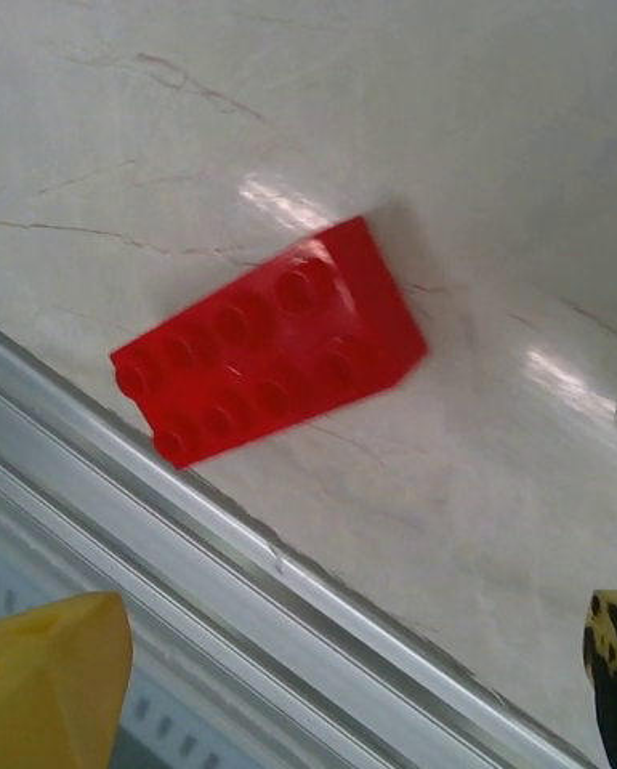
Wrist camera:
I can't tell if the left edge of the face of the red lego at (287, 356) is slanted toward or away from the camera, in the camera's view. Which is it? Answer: away from the camera
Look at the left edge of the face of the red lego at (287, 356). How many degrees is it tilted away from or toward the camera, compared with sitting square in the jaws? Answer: 21° away from the camera
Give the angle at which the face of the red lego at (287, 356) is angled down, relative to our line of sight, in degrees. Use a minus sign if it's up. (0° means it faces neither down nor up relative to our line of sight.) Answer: 23
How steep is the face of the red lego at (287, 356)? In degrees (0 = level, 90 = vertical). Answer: 4°
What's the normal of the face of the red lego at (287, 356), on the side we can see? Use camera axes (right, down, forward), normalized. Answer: (-0.40, 0.39, -0.83)
